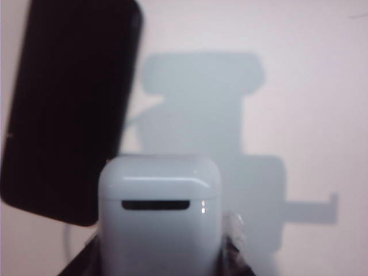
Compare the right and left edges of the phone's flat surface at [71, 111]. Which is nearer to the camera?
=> right
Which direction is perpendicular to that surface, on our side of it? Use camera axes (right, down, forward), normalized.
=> [-0.12, 0.00, -0.99]
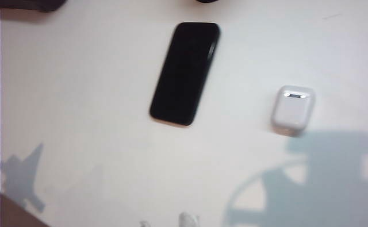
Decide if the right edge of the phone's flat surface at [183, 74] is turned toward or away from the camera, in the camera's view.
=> toward
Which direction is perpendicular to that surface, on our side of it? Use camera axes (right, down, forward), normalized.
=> [-0.45, -0.29, -0.84]
